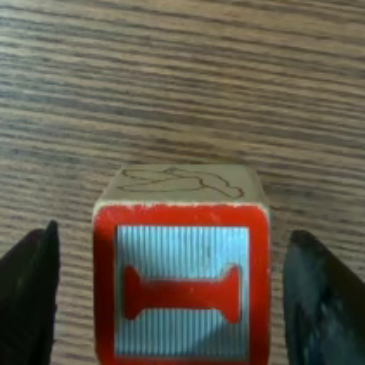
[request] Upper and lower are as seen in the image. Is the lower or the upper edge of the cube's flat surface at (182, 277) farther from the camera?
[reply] lower
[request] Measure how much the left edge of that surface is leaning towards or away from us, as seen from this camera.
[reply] away by 1 deg
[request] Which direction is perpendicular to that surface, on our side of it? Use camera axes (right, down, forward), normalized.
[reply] (-0.02, 0.21, -0.98)
